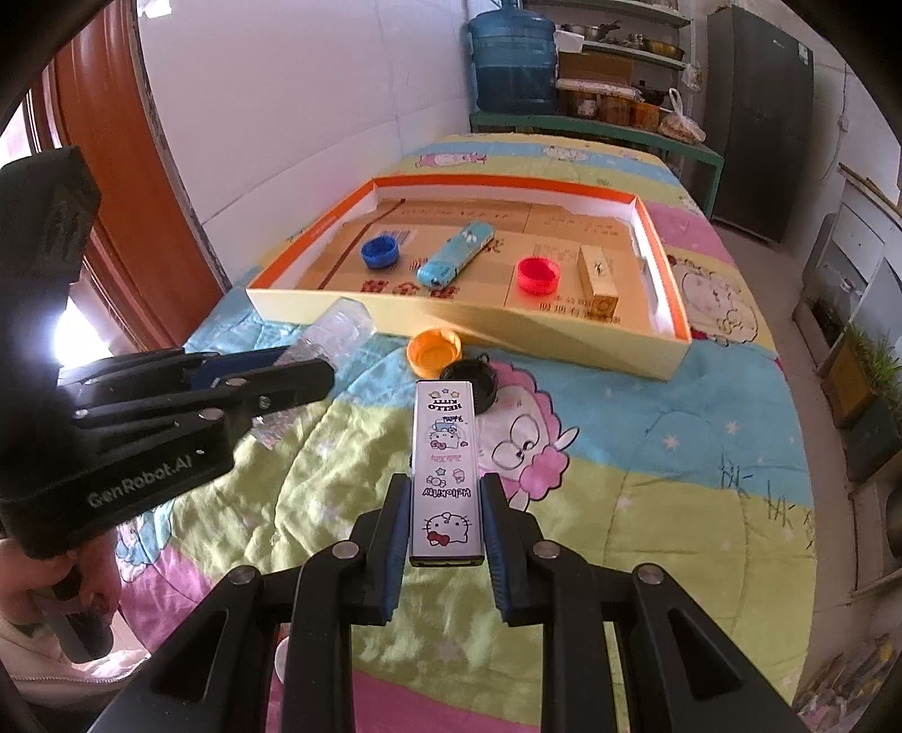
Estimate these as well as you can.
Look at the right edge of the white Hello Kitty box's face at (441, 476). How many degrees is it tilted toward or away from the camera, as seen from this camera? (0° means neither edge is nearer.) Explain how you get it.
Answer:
Normal (right, down, forward): x=0.00, y=-0.70, z=-0.71
Result: 2° toward
